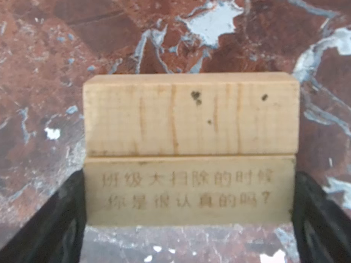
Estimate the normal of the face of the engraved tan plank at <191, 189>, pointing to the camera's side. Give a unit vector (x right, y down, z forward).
[-0.04, 0.42, -0.91]
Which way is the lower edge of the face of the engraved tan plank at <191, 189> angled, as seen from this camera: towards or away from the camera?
away
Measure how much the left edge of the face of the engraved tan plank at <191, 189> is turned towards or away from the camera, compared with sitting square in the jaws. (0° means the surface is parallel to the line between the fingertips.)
away by 1°
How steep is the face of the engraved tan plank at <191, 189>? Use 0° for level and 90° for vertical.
1°
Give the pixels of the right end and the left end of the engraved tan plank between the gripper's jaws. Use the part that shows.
<300, 191> and <79, 194>
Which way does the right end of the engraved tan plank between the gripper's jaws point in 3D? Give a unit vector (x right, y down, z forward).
[1.00, -0.01, -0.05]
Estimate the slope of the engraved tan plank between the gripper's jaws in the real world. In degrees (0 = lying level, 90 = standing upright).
1°
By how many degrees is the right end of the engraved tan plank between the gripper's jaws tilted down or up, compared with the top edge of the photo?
up by 1°
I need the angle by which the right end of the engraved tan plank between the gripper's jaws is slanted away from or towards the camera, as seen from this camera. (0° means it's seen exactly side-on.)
0°
